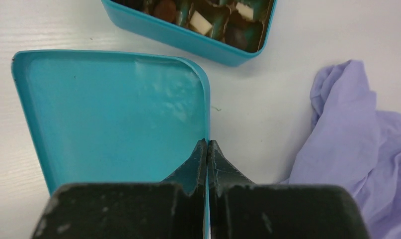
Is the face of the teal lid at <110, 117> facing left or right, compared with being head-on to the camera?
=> Left
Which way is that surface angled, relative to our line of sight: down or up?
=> Down
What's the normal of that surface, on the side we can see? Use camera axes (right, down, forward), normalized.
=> (-0.34, 0.29, -0.89)
